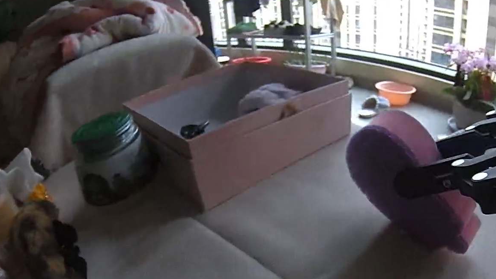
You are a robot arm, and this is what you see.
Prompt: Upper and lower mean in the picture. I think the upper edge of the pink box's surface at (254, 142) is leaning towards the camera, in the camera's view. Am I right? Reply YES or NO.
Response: YES

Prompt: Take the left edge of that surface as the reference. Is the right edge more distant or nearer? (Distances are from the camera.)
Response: More distant.

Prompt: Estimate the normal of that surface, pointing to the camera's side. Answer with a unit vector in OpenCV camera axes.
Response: x=0.58, y=0.19, z=-0.79

